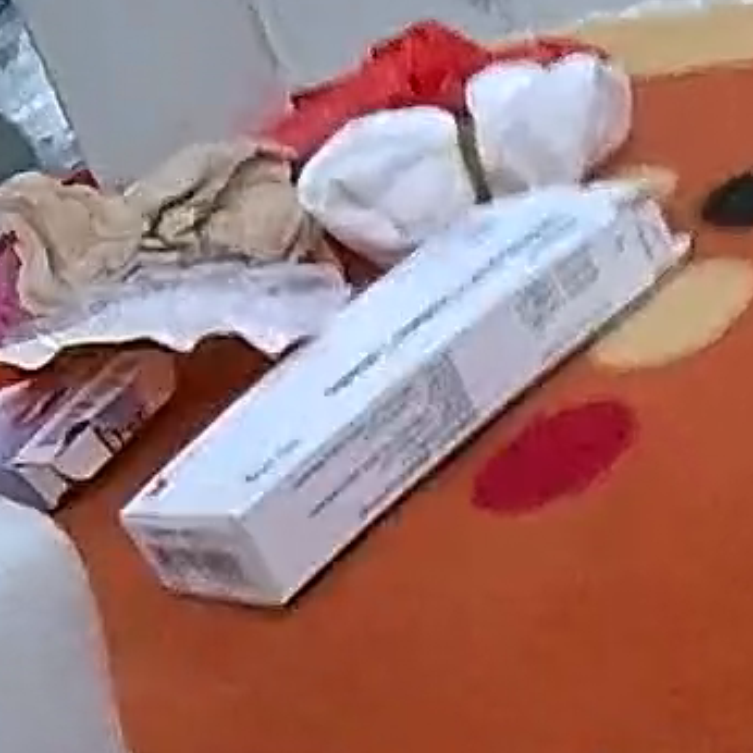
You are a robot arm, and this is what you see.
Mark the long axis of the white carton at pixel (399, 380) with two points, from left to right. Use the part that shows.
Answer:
(172, 592) and (645, 190)
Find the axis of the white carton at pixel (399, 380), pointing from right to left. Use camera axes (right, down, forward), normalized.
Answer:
x=-0.66, y=0.55, z=-0.51
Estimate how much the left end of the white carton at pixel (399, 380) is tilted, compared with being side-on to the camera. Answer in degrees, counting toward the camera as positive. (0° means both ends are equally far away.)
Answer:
33
